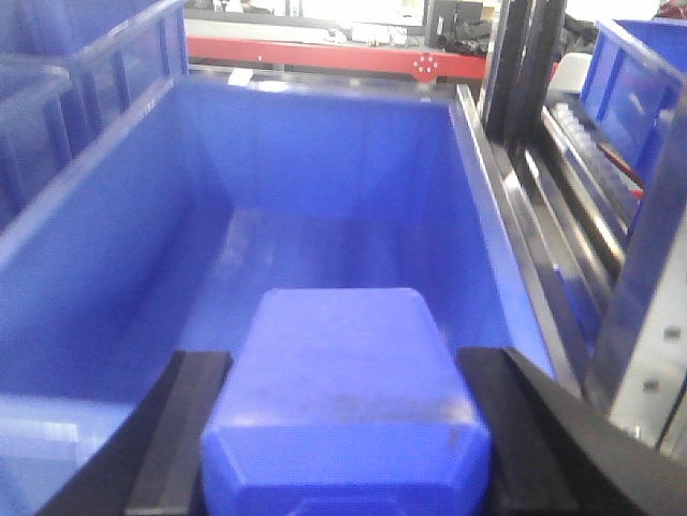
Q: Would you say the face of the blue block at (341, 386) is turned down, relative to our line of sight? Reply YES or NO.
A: NO
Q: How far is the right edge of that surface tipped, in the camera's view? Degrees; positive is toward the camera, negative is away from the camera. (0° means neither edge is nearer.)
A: -2
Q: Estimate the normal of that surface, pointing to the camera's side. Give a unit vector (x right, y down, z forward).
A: [0.02, -0.94, -0.35]
